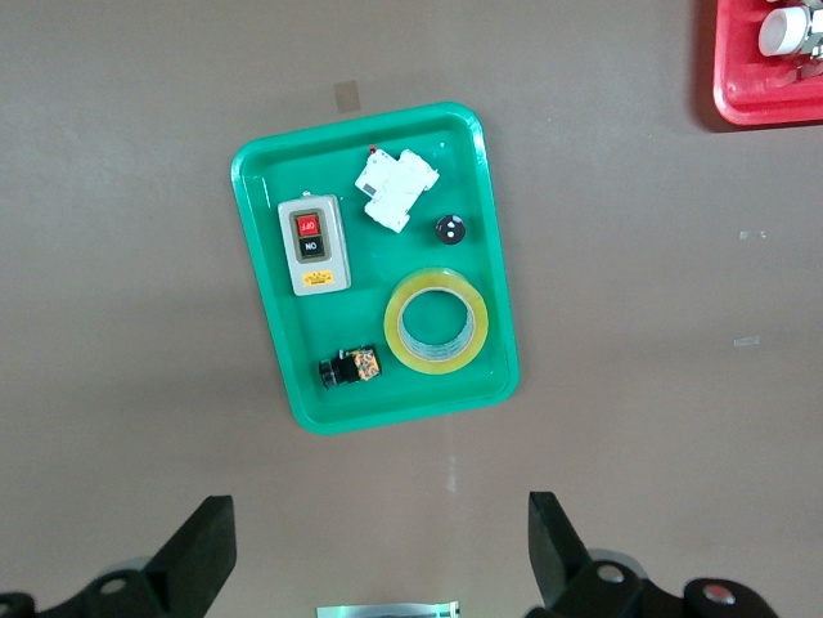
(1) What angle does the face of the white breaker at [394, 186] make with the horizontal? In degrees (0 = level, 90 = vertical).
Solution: 1 deg
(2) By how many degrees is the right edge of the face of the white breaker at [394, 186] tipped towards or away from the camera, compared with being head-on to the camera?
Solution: Towards by 2 deg
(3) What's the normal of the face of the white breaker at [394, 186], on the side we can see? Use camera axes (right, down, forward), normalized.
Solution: (-0.01, 0.22, -0.98)
